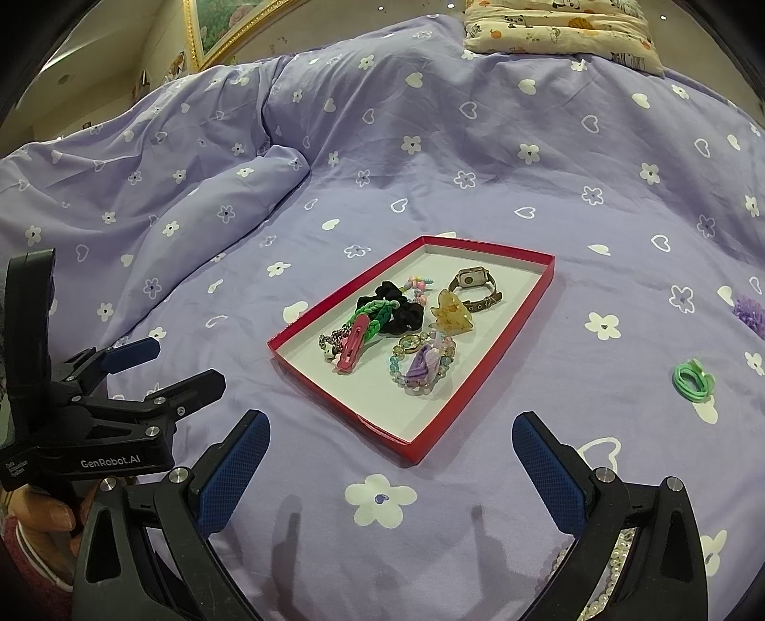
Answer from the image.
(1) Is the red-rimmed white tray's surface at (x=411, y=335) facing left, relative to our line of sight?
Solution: Yes.
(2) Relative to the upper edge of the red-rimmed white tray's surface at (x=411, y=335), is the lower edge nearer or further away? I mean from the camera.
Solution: Nearer.
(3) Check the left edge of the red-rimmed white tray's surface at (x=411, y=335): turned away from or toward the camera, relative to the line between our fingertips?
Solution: Away from the camera.
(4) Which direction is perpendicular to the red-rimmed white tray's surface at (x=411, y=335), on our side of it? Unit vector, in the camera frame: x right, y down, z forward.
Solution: [-0.24, -0.80, -0.55]
